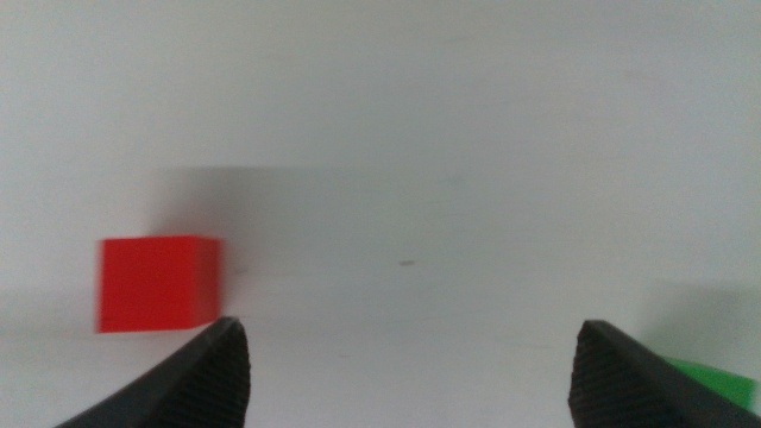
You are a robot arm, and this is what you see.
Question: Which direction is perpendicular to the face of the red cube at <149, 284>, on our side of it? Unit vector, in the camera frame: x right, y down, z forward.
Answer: [0.12, -0.20, -0.97]

